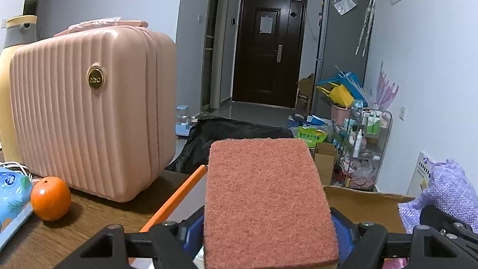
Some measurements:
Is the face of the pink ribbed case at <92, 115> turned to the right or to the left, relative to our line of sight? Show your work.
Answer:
Normal (right, down, forward): x=-0.19, y=0.30, z=-0.93
Result: left
